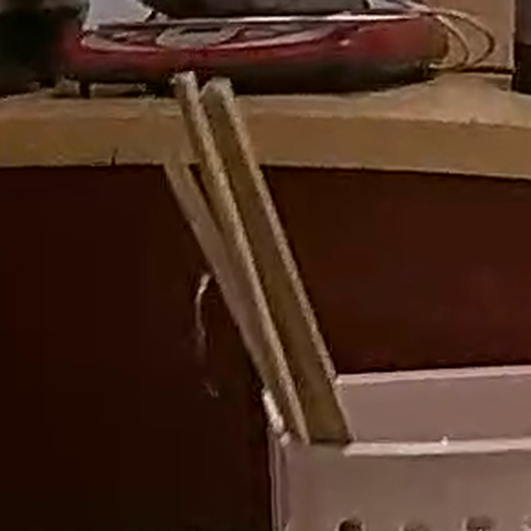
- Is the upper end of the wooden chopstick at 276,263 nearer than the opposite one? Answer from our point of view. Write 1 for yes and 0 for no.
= 1
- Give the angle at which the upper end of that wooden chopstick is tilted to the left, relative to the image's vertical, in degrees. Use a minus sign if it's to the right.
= 18
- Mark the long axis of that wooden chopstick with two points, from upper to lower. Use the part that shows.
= 216,79 and 336,447
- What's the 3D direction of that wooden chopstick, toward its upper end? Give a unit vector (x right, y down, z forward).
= x=-0.29, y=-0.86, z=-0.43
